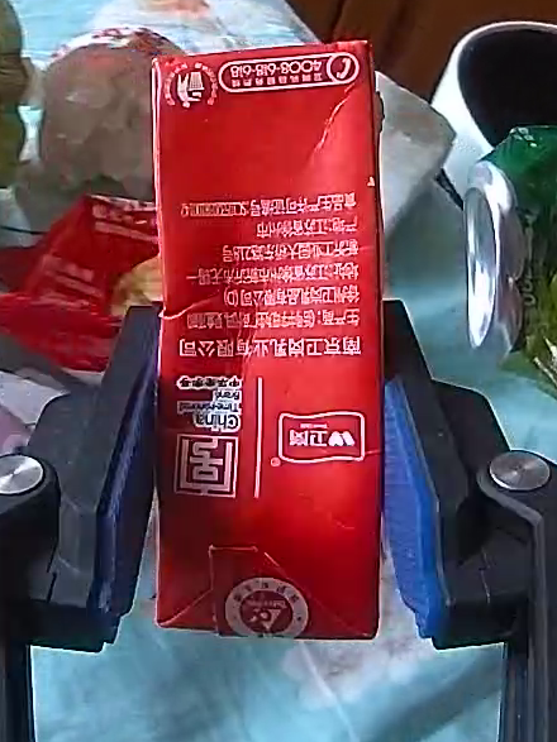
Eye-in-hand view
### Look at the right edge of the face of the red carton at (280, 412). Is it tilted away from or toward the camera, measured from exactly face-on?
Toward the camera.

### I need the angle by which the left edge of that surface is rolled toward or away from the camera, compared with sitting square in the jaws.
Away from the camera by 10 deg.

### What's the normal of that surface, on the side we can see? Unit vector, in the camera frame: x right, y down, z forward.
(-0.16, 0.04, -0.99)

